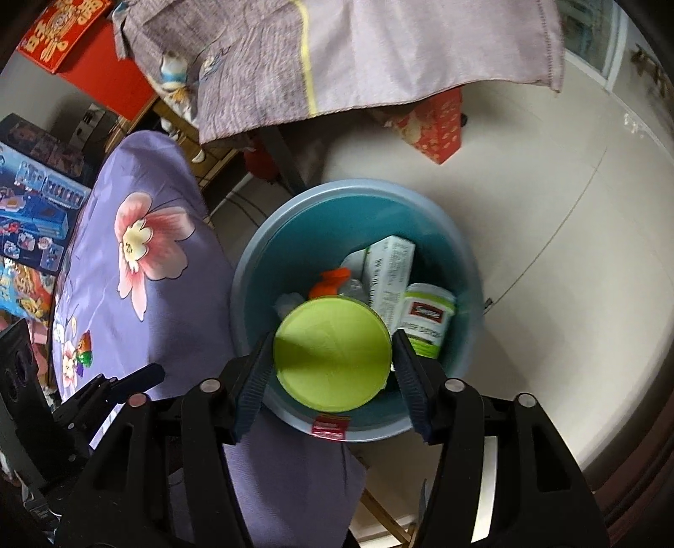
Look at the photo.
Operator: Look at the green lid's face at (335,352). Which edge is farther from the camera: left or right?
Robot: The left edge
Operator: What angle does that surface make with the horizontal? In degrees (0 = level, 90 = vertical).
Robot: 15 degrees
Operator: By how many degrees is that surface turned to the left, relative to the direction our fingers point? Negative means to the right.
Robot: 10
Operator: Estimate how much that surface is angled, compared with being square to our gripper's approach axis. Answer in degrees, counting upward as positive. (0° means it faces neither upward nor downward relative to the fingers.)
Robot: 20
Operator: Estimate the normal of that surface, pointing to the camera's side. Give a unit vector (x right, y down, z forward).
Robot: [-0.15, -0.07, -0.99]
